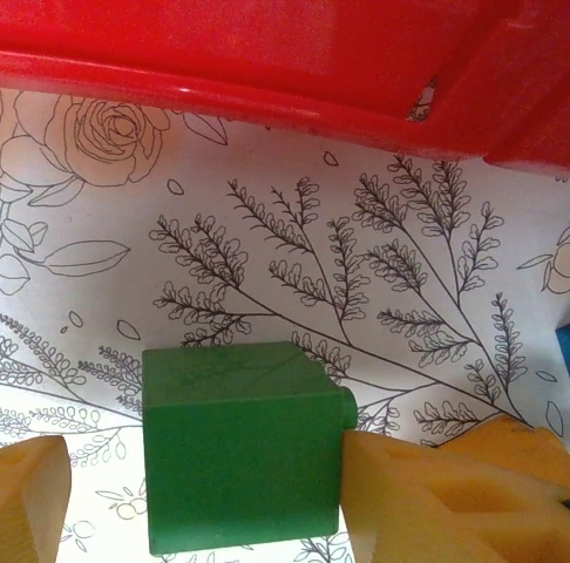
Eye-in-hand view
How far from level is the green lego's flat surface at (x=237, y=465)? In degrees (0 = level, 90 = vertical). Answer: 3 degrees
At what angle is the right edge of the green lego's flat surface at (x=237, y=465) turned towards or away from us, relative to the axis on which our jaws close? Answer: 4 degrees away
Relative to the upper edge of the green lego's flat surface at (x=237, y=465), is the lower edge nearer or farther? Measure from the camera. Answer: Farther
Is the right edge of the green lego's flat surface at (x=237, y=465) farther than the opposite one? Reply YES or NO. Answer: YES
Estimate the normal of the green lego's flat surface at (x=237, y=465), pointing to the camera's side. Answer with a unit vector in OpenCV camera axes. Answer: x=0.25, y=0.14, z=-0.96
